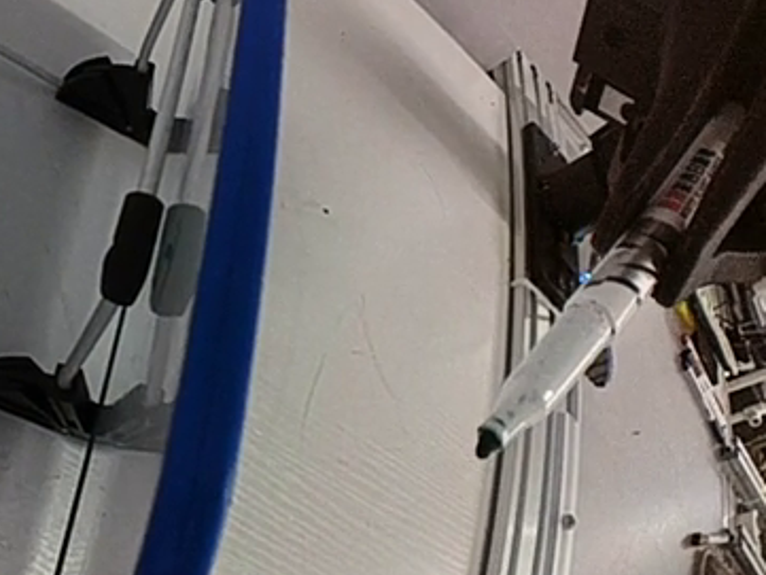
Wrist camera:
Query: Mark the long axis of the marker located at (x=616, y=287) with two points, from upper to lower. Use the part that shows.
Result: (x=732, y=101) and (x=479, y=456)
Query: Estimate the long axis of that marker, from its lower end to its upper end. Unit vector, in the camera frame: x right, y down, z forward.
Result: (0.64, -0.55, 0.54)
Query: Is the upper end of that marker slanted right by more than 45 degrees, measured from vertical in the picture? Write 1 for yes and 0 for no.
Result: 0
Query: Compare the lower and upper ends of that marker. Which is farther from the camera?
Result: the upper end
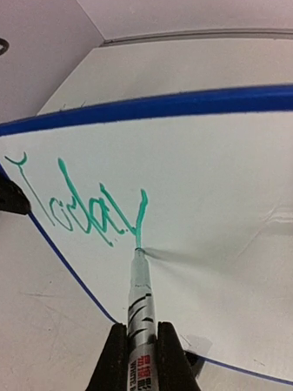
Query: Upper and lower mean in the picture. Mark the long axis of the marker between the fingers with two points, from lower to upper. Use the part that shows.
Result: (x=142, y=390) and (x=140, y=248)
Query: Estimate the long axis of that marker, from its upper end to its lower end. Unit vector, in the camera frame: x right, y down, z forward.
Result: (0.02, 0.31, -0.95)
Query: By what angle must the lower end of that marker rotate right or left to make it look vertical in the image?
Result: turn it 1 degree left
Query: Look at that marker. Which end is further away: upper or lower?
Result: the upper end
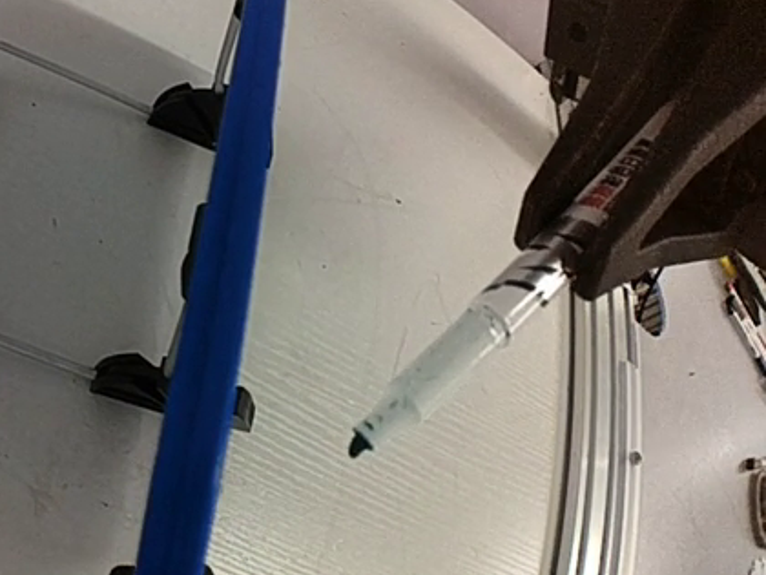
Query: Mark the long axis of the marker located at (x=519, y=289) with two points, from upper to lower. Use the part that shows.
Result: (x=672, y=105) and (x=348, y=454)
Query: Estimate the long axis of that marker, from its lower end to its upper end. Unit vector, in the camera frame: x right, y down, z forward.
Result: (0.70, -0.62, 0.34)
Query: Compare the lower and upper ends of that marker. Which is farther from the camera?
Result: the upper end
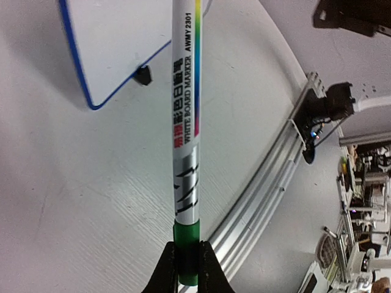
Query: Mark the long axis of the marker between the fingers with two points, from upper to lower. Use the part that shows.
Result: (x=186, y=0) and (x=187, y=286)
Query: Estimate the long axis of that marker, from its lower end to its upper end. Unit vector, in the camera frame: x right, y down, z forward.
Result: (0.00, -0.97, -0.24)
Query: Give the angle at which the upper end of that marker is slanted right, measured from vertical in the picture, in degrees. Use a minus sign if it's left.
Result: 0
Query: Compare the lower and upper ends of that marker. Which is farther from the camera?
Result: the lower end
